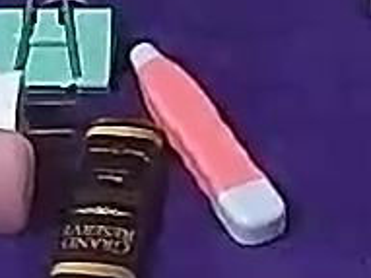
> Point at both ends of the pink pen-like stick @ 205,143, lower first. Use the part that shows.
273,240 and 136,46
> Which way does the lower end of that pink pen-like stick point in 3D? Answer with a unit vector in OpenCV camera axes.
[0.42, 0.60, -0.68]
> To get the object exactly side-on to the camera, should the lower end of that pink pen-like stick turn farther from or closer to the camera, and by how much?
Turn it farther from the camera by 42°
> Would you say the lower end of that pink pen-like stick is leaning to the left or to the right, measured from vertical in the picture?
Right
